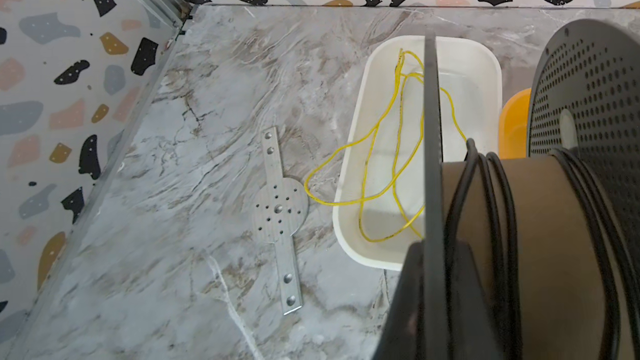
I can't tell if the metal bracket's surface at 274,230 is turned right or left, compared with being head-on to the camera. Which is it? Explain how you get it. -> Normal (right, down, forward): x=-0.34, y=-0.27, z=-0.90
Result: Left.
